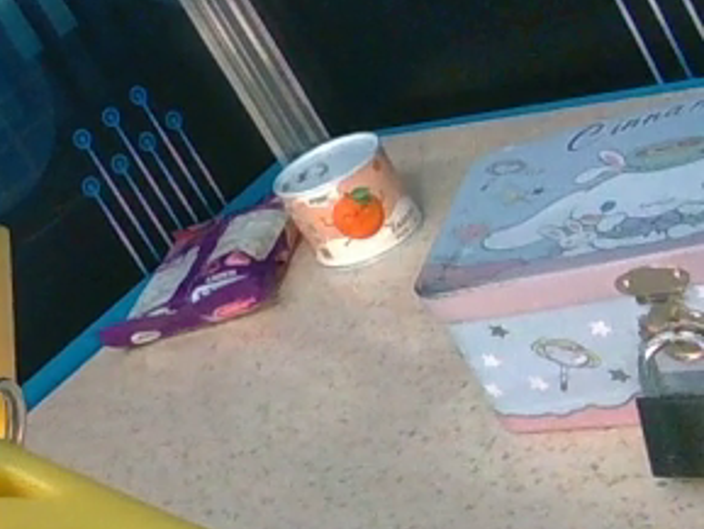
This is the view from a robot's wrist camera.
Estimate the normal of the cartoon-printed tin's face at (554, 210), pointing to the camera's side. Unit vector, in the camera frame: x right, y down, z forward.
x=-0.44, y=-0.80, z=-0.42
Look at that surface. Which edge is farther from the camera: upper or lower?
Upper
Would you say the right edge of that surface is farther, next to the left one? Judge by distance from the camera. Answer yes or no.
No
